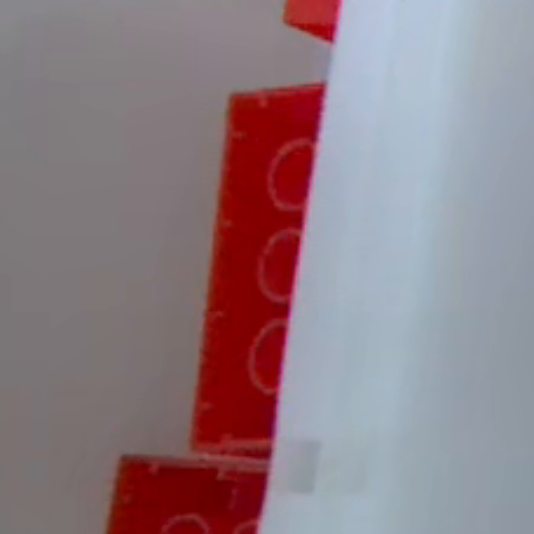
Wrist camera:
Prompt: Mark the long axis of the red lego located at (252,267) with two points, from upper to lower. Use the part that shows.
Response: (277,80) and (228,455)

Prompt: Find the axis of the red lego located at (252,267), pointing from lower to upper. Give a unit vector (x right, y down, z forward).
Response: [0.12, -0.98, 0.13]

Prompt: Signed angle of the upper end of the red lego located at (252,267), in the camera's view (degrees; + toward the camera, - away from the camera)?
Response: -7

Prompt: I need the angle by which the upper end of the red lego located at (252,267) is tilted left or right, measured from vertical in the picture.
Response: 7° right

